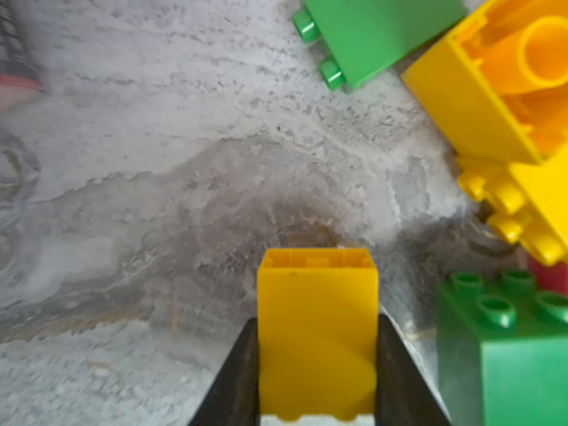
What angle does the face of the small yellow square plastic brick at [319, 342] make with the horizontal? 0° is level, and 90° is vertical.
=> 1°
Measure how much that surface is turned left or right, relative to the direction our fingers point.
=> 2° left
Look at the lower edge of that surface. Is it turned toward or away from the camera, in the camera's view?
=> Away
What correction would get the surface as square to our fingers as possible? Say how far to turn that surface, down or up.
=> Turn it 25° down
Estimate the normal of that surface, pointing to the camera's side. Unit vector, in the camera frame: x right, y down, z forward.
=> x=-0.12, y=0.20, z=-0.97
